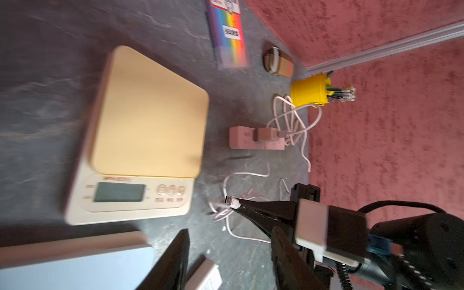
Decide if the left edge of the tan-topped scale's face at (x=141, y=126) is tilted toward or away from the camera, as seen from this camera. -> toward
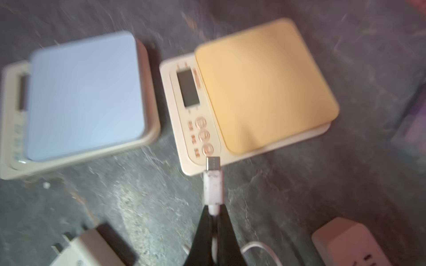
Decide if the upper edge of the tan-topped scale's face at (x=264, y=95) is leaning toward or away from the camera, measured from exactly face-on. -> away
